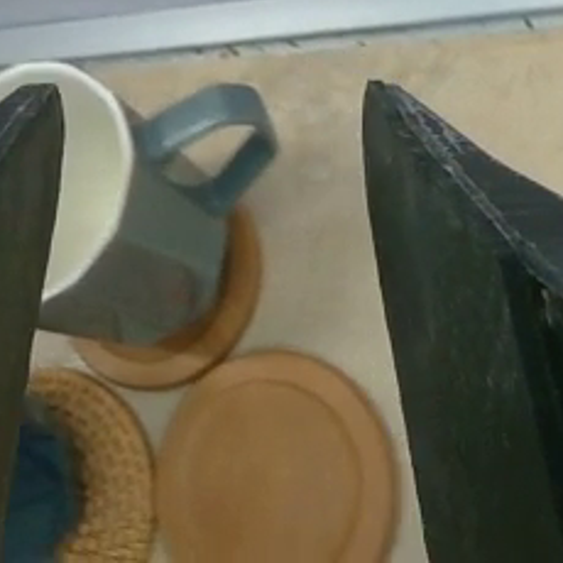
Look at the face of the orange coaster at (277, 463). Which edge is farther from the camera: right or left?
the left edge
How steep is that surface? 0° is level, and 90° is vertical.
3°
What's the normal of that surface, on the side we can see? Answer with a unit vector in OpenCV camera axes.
[-0.35, -0.18, -0.92]
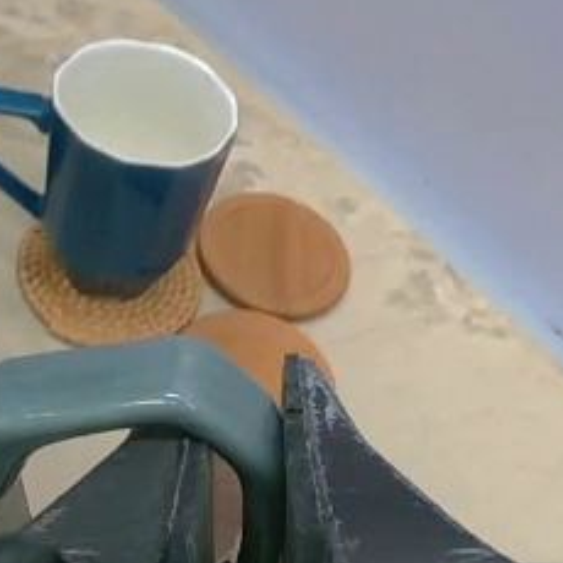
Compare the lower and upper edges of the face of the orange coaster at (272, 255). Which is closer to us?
the lower edge
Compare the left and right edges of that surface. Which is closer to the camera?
the left edge
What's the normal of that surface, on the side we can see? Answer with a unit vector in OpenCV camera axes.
[0.28, -0.61, -0.74]
